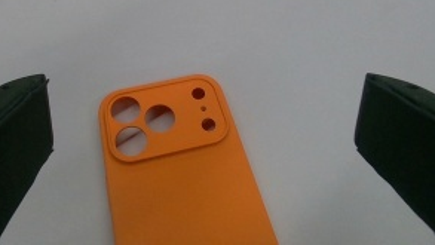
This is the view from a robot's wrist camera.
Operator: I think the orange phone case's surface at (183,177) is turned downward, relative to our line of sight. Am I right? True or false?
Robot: False
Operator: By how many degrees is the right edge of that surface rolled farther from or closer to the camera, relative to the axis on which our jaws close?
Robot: 0°
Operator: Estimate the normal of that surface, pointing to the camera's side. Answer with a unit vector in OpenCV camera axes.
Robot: (0.13, -0.36, -0.92)
